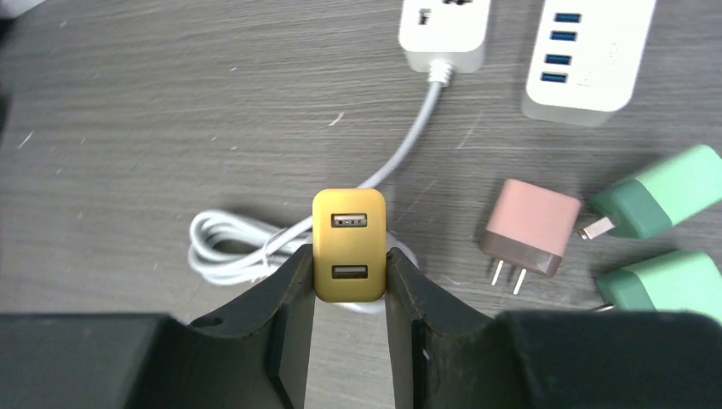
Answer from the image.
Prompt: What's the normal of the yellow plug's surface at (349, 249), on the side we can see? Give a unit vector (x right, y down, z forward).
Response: (0.03, 0.04, -1.00)

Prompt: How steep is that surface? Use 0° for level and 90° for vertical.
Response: 20°

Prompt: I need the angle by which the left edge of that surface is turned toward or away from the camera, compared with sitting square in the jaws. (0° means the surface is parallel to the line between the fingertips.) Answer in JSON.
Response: {"direction": "toward", "degrees": 1}

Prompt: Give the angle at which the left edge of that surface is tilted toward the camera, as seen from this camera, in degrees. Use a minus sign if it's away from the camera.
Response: 0

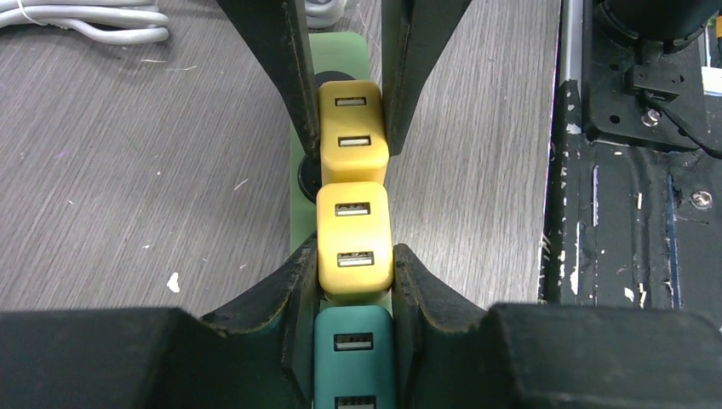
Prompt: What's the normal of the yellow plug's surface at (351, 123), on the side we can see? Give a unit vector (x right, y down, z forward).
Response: (0.01, -0.36, -0.93)

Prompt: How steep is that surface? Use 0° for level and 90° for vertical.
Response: 1°

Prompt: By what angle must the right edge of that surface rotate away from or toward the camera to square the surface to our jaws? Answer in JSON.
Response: {"turn": "toward", "degrees": 1}

